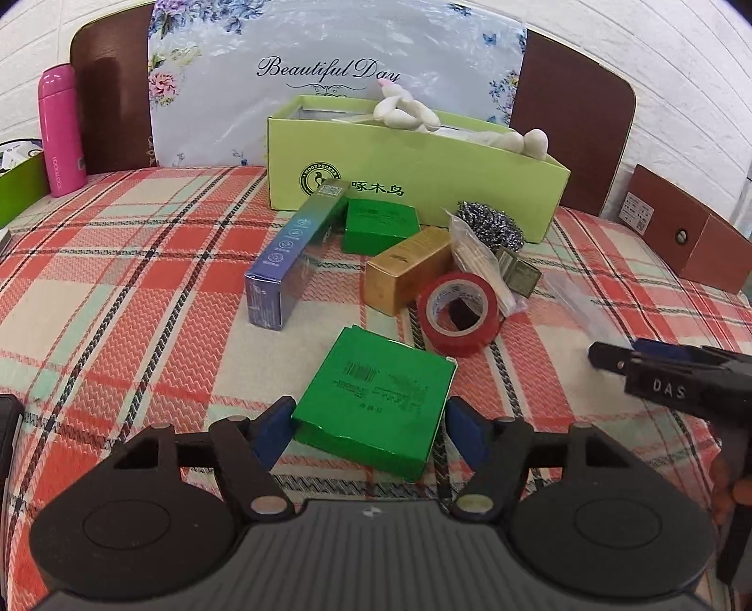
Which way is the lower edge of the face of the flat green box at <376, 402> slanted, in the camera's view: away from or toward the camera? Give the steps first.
Normal (right, down, forward): [0.11, -0.74, -0.66]
Result: toward
